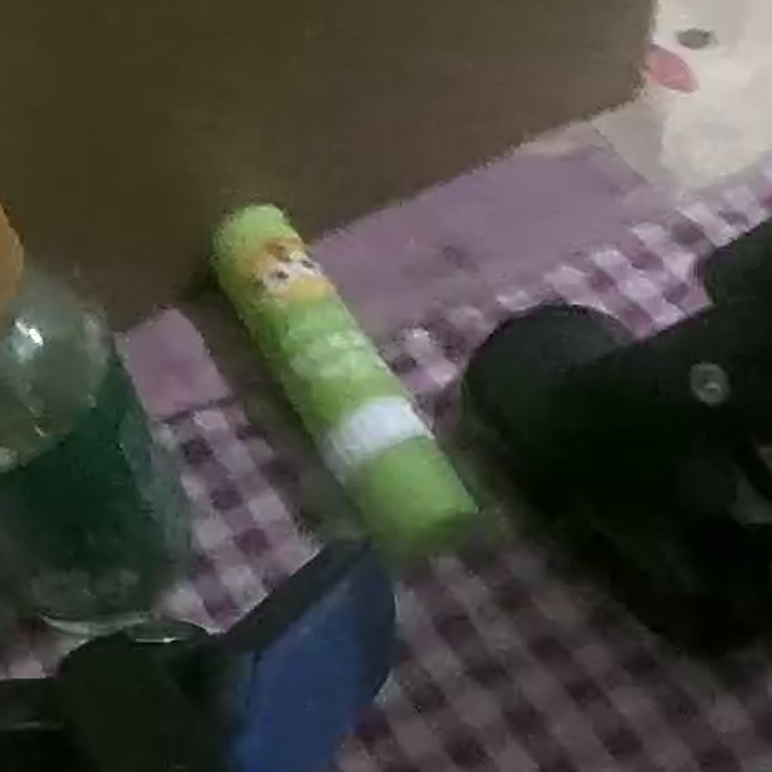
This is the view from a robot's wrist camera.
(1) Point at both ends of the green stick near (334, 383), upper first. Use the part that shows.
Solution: (228, 214) and (445, 549)
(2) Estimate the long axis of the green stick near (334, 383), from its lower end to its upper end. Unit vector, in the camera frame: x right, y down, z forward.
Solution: [-0.49, -0.73, 0.48]
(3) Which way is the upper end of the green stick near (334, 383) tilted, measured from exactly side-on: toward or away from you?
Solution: away
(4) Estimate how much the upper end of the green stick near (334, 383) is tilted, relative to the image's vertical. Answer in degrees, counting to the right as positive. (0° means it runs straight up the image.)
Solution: -33
